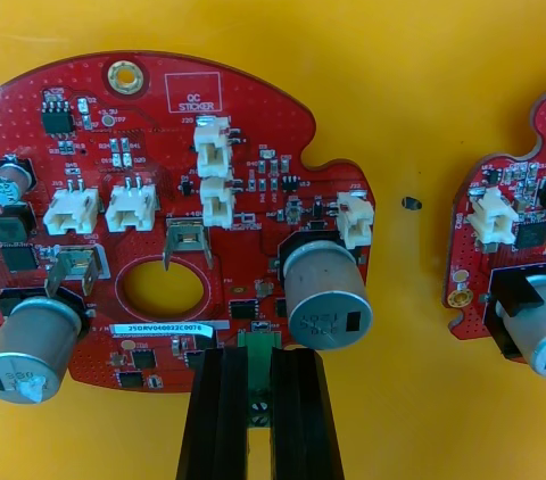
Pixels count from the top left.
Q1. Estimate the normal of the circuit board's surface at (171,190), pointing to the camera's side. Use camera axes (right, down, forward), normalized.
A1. [0.06, 0.56, -0.82]

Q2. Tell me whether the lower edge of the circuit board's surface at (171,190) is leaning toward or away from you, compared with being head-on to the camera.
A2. Away

